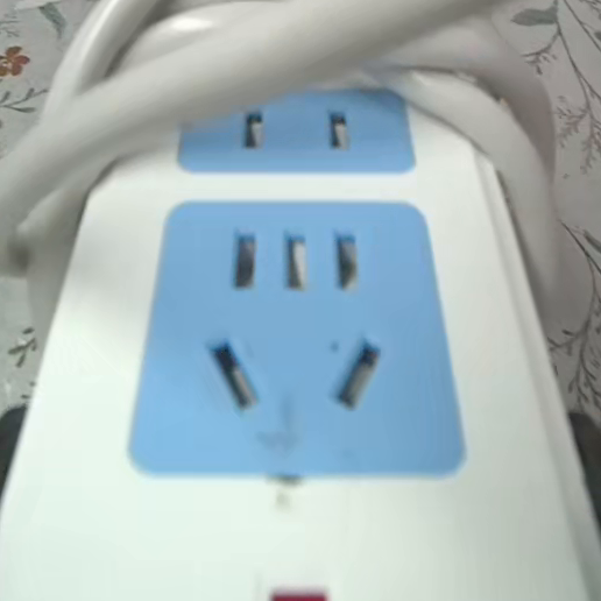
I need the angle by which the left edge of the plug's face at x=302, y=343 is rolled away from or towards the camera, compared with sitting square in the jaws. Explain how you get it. Normal (right, down, forward): x=0.04, y=-0.56, z=-0.82
Line between the fingertips: x=1.00, y=0.01, z=0.00
Result: 2° towards the camera
